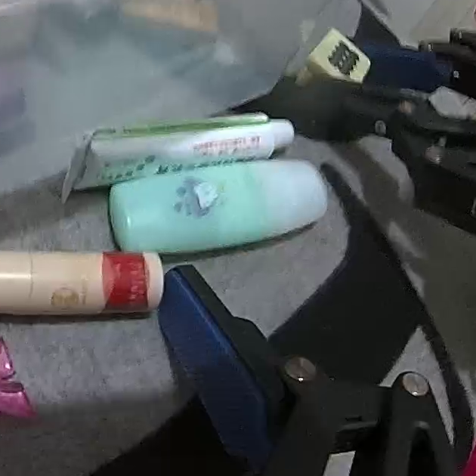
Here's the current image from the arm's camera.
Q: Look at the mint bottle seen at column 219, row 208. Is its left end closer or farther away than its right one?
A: Closer.
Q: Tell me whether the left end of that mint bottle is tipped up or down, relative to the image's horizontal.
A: Down.
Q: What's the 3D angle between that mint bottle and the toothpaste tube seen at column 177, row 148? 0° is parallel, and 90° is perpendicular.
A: 5 deg.
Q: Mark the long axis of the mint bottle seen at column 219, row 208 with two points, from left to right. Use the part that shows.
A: column 109, row 224 and column 327, row 188
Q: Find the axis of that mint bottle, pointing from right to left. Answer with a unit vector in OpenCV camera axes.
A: [-0.83, 0.14, -0.54]
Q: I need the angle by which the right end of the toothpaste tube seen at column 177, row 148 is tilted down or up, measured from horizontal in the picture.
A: Up by 9 deg.
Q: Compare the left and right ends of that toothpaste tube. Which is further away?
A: The right end.
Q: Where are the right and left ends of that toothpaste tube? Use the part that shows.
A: column 293, row 127 and column 58, row 167
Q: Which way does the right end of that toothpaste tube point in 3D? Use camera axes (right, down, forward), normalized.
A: [0.79, -0.20, 0.58]
